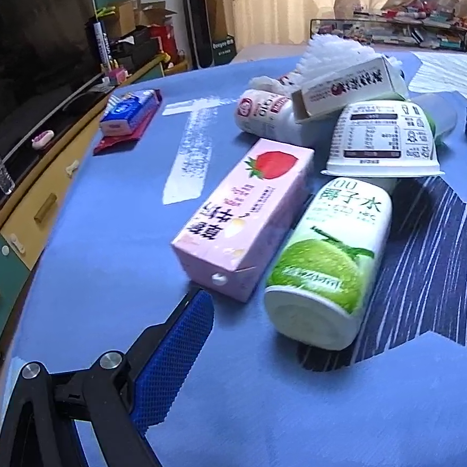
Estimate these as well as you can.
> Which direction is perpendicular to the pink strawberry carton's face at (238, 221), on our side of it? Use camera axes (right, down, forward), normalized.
(-0.19, -0.65, -0.74)
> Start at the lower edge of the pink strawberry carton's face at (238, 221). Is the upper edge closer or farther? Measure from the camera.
farther
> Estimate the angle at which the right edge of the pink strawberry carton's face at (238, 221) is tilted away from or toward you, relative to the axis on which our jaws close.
away by 2 deg
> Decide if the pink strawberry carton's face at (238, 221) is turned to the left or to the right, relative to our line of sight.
left
